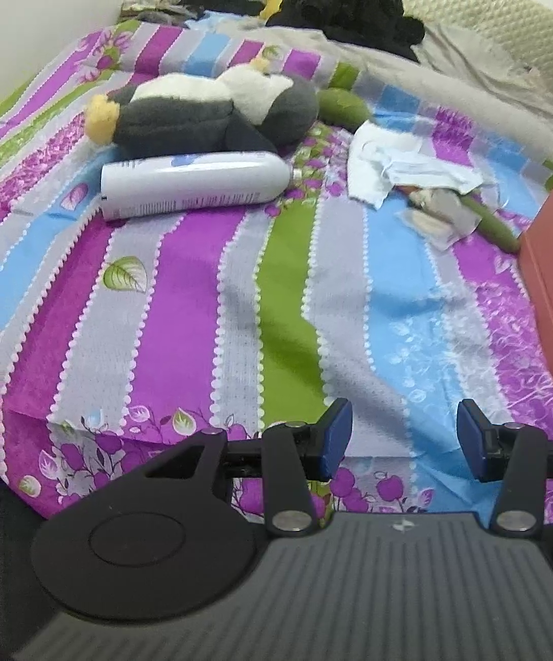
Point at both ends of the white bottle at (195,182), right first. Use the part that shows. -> (292,178) and (100,193)
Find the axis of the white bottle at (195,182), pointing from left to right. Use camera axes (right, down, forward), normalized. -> [0.91, -0.20, 0.35]
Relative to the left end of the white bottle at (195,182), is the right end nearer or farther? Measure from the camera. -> Farther
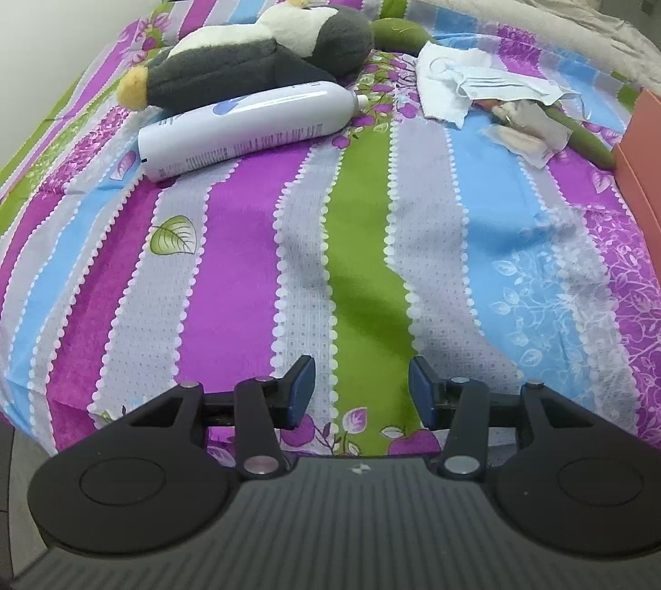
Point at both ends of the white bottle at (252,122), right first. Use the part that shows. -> (367,99) and (141,160)
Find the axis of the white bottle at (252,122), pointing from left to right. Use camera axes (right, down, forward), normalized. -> [0.92, -0.34, 0.19]
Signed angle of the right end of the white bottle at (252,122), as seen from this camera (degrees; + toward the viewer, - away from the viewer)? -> -7
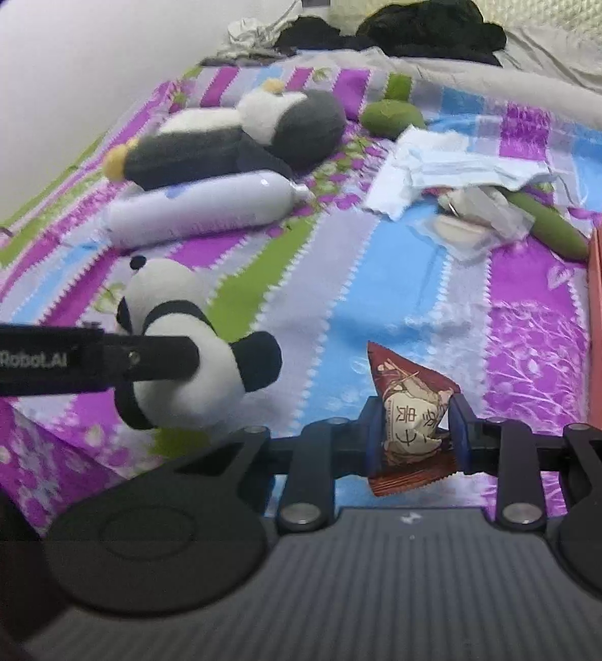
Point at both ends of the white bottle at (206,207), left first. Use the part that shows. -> (103,231) and (311,192)
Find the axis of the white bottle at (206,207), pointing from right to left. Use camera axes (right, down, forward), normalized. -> [-0.98, 0.17, -0.03]
